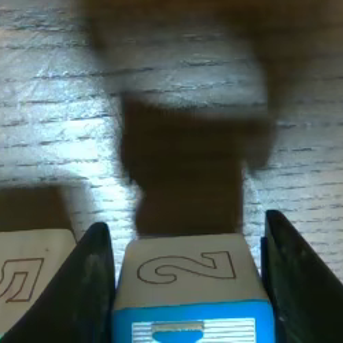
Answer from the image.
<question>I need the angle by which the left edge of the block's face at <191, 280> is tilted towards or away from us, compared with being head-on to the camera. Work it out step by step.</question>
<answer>Normal (right, down, forward): (-0.05, -0.89, -0.45)
Result: Away by 3°.</answer>
